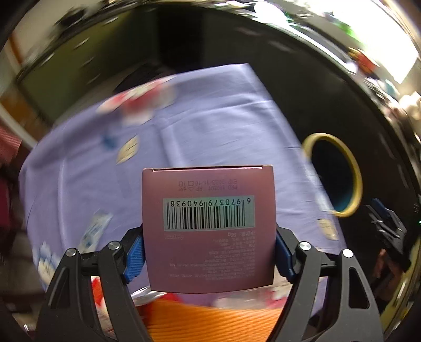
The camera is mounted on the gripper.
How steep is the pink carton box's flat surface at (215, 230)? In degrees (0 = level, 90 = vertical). 11°
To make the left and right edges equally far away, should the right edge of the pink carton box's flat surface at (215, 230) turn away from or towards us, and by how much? turn it towards us by 4°
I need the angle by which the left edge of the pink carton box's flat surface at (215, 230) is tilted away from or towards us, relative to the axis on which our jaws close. towards us by 1°
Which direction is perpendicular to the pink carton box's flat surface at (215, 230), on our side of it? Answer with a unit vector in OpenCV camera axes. x=0.04, y=-0.18, z=-0.98
